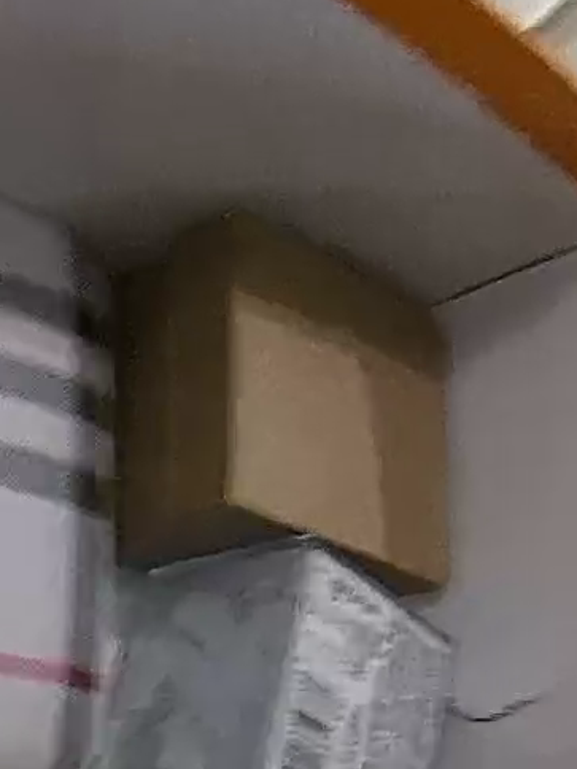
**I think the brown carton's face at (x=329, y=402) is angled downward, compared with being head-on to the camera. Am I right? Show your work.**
Normal (right, down, forward): x=0.63, y=-0.38, z=-0.67
Result: No

